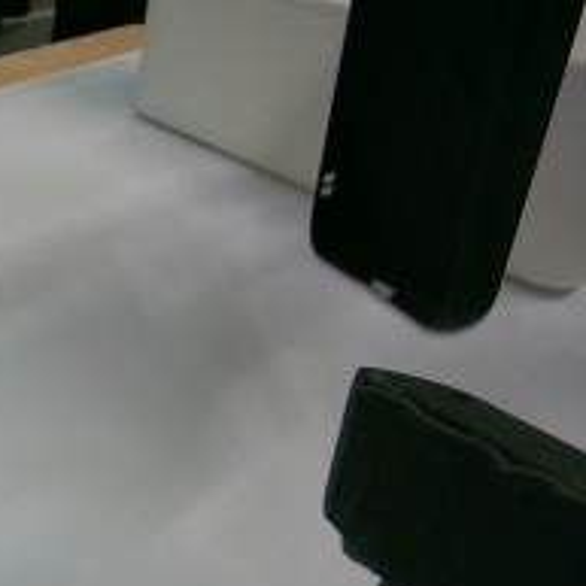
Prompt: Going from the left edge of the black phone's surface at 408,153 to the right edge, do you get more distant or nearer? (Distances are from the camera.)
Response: Nearer.

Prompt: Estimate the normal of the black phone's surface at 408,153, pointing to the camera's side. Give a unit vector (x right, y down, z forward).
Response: [-0.76, 0.14, -0.63]

